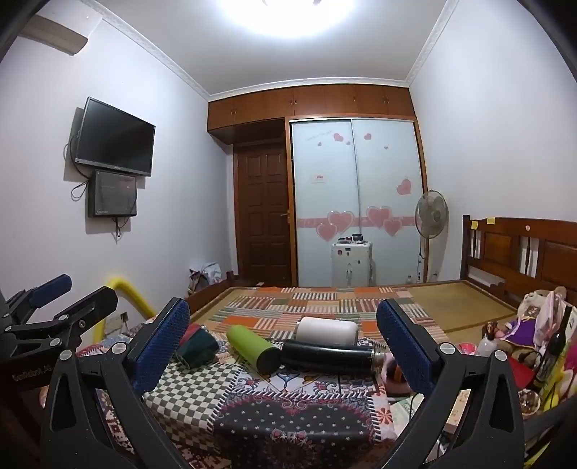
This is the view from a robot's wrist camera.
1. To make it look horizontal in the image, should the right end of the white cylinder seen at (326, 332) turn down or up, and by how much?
Turn it 7 degrees up
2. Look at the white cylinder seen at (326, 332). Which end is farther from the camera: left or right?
Left
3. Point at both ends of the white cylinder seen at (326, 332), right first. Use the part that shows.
(358, 335) and (295, 327)
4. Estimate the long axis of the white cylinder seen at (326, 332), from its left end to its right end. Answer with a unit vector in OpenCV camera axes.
(0.90, -0.01, -0.43)
